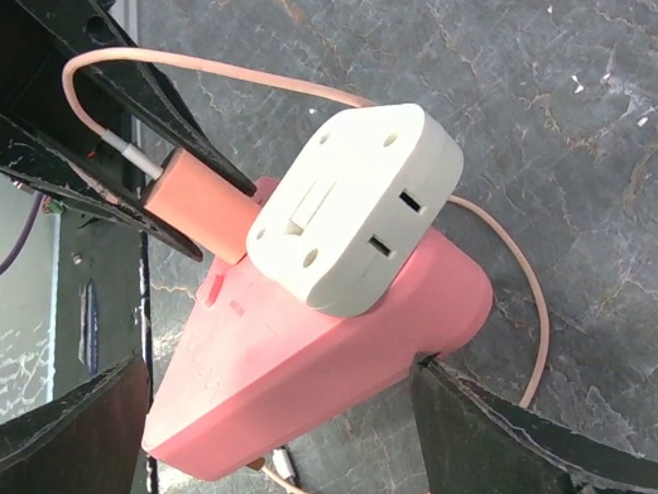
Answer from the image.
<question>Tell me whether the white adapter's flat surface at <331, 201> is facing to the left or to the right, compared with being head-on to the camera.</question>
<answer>Left.</answer>
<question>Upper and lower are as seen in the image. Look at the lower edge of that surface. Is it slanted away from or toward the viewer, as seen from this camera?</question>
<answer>Toward.</answer>
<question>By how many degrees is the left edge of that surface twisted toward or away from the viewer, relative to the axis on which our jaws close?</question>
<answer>Away by 50°.</answer>
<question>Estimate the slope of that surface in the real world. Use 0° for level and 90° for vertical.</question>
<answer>20°.</answer>
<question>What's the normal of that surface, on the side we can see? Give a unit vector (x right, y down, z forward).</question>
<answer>[-0.72, -0.50, -0.47]</answer>
